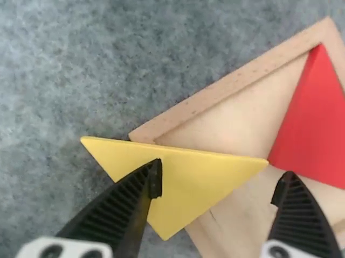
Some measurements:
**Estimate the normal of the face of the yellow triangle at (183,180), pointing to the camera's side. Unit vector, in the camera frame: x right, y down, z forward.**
[0.03, 0.36, -0.93]

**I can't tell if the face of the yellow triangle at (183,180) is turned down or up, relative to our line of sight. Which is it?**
down

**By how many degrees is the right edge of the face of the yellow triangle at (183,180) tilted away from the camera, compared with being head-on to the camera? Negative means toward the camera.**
5

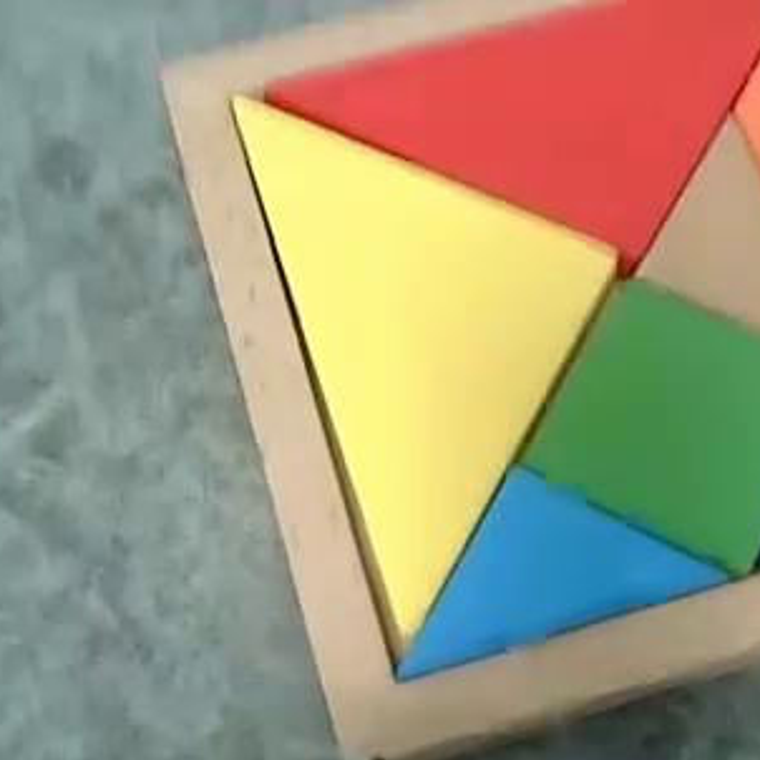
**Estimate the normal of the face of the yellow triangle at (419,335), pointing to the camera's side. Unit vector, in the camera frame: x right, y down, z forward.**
[-0.11, -0.44, -0.89]

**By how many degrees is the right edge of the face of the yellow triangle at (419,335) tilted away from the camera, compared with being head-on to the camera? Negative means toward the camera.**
-5

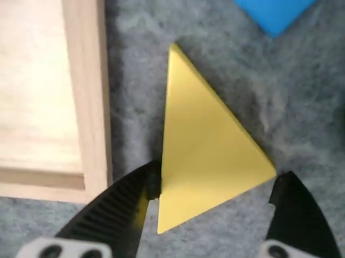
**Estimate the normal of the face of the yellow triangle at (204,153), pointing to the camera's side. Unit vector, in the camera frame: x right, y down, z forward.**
[-0.02, 0.54, -0.84]

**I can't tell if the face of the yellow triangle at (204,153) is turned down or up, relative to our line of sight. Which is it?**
down

